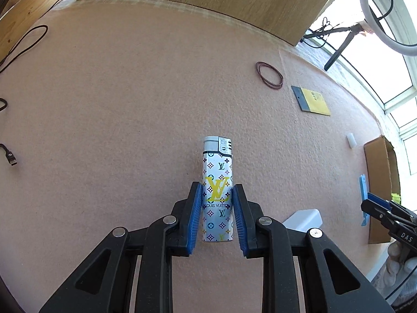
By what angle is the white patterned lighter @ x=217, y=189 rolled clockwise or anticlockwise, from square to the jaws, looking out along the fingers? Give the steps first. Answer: Ends: upper x=217, y=136; lower x=217, y=242
Axis, lower to upper (right, down, forward): (0.02, -0.95, 0.30)
Fingers: (0.04, -0.35, 0.94)
Result: 0 deg
